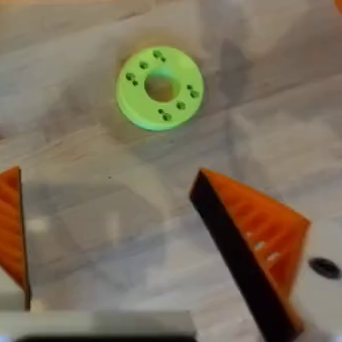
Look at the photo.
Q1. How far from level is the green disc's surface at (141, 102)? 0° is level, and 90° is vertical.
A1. 3°.

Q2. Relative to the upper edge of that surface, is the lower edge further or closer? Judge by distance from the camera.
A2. Closer.

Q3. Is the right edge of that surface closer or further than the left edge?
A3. Further.

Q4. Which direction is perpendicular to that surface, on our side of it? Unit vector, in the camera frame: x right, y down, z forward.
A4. x=0.40, y=-0.28, z=-0.87

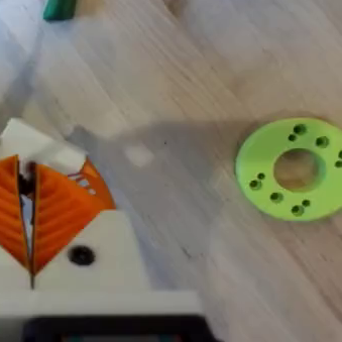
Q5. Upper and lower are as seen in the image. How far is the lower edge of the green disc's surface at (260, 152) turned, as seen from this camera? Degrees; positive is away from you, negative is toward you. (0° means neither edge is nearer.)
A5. 4

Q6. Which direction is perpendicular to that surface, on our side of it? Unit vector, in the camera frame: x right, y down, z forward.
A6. x=0.05, y=0.11, z=-0.99

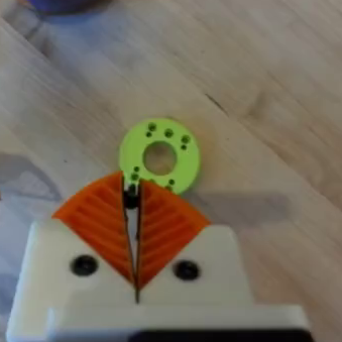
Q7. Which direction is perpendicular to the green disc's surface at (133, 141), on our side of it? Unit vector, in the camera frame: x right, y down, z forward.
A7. x=0.08, y=-0.04, z=-1.00

